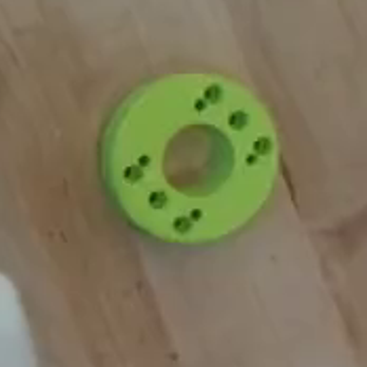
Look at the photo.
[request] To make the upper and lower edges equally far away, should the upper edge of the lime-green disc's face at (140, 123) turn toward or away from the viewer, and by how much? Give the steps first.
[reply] Normal (right, down, forward): (0.47, 0.13, -0.87)
Result: turn it 4° away from the viewer
